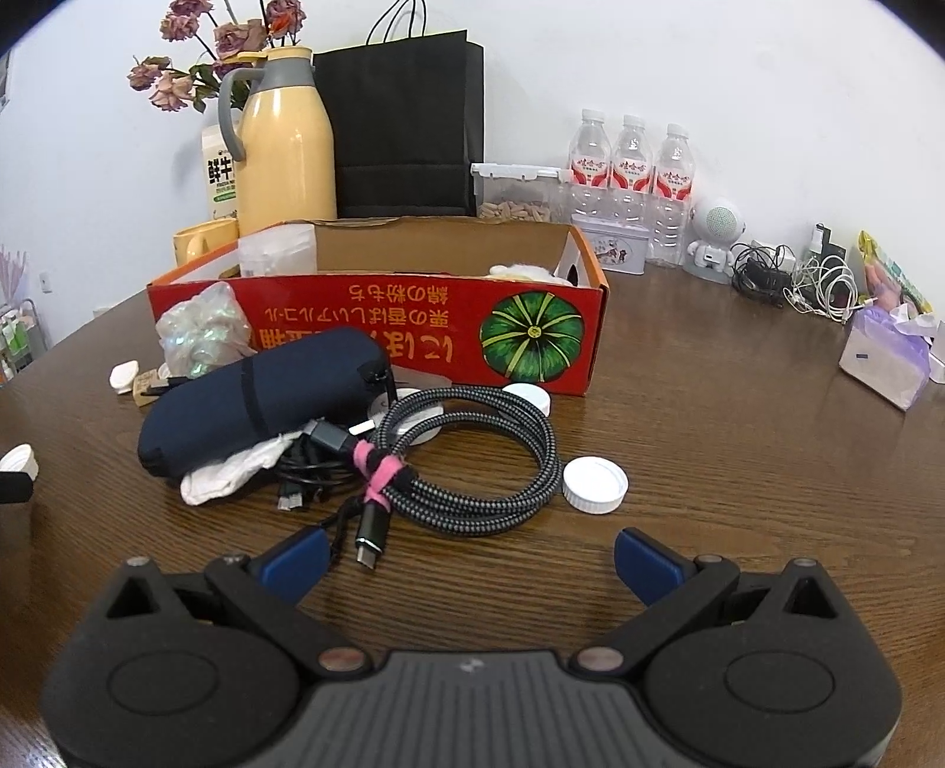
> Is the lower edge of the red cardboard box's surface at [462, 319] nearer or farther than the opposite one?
Farther
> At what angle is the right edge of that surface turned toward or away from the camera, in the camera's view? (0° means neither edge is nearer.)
Toward the camera by 9°
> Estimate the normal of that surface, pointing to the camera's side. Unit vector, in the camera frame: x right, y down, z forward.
(-0.13, 0.53, -0.84)
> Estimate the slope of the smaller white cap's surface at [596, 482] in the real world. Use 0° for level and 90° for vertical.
3°
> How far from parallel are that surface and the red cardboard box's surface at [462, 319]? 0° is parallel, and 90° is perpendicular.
89°
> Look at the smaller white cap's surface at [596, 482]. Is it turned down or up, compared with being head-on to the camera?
Up
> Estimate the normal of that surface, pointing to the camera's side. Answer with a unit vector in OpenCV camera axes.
(0.05, -0.83, -0.55)
